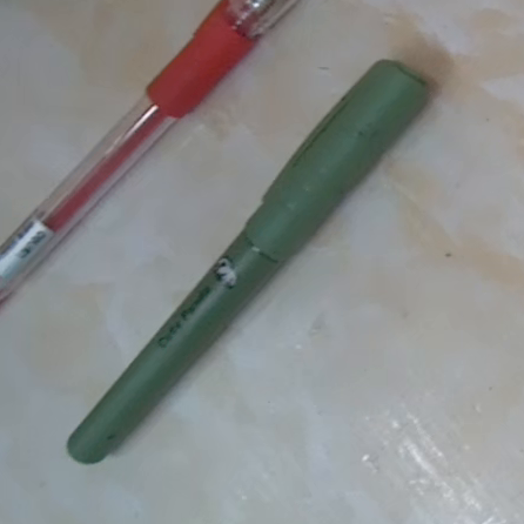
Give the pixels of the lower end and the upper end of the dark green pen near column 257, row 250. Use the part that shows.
column 78, row 460 and column 412, row 67
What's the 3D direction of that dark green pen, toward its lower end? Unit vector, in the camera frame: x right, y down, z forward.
x=-0.57, y=0.69, z=0.45
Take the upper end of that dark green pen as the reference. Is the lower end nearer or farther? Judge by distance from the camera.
Farther
